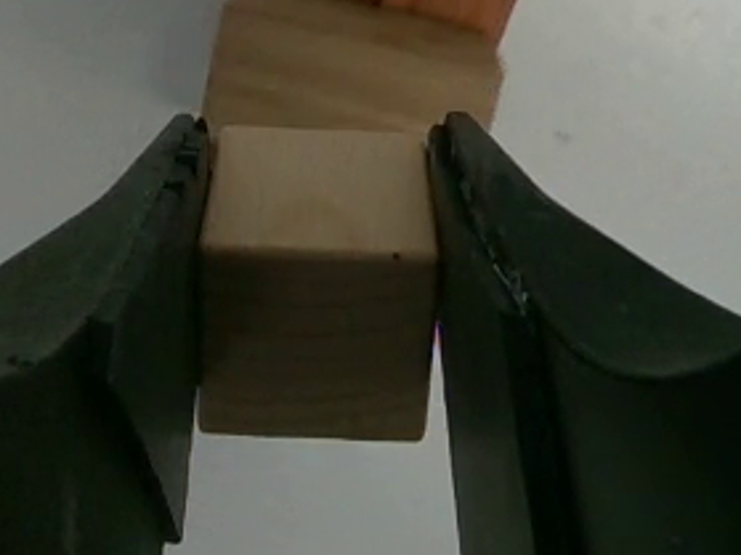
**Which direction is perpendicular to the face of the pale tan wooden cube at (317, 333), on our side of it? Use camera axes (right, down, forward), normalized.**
(0.00, 0.60, -0.80)

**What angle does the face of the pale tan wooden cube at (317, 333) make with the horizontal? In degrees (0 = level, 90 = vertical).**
11°.

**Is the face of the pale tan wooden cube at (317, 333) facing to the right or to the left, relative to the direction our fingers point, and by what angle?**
To the left by 3°.

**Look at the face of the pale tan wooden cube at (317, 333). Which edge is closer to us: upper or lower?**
The upper edge.

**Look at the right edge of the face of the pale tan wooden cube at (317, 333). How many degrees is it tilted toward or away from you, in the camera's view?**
Toward me by 3°.

